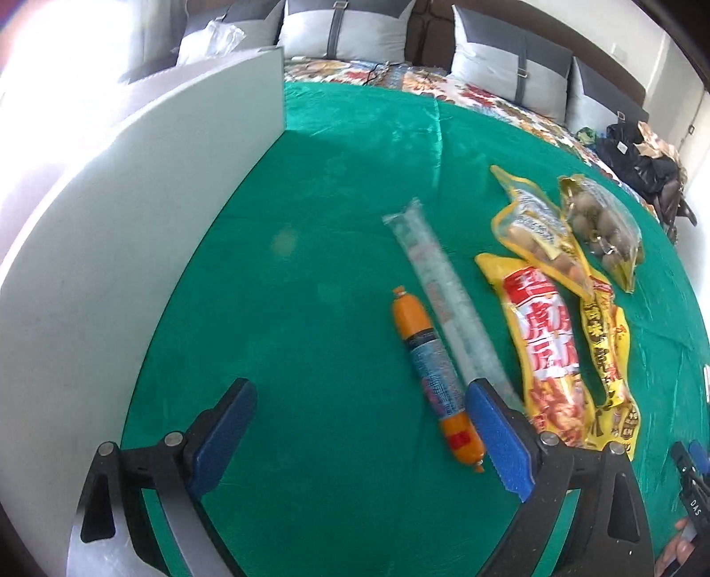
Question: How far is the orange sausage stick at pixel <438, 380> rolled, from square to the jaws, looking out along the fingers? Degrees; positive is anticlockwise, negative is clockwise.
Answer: 25

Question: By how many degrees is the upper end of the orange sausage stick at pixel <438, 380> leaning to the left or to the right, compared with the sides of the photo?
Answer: Left by 23°

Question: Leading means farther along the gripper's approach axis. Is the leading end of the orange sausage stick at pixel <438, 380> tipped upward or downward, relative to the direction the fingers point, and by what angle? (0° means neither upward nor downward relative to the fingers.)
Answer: Up by 47°

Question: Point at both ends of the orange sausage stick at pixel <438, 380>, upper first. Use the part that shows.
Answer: <396, 287> and <475, 474>

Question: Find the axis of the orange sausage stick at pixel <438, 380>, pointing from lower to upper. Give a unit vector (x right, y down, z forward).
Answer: x=-0.32, y=-0.81, z=0.49

